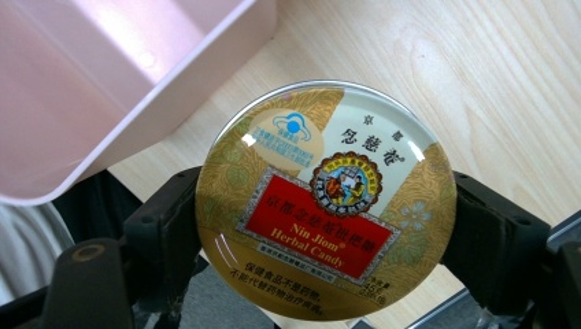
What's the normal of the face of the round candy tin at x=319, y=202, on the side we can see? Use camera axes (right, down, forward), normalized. [-0.04, 0.27, -0.96]
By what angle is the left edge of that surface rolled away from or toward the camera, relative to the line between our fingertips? away by 3 degrees
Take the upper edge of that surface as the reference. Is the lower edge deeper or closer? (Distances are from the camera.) deeper
